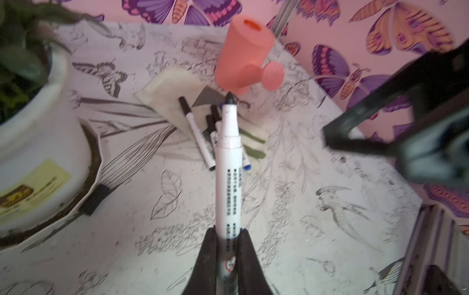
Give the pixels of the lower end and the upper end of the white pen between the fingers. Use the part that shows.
(227, 294) and (229, 92)

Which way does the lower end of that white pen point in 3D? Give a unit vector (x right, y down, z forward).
x=-0.01, y=1.00, z=0.09

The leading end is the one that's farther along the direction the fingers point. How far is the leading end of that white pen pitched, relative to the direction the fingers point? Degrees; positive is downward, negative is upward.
-67

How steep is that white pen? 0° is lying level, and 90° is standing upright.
34 degrees

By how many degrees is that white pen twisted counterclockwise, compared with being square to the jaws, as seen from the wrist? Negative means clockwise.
0

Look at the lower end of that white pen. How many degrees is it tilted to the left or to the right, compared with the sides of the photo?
0 degrees

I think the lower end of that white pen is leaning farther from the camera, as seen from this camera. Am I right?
yes

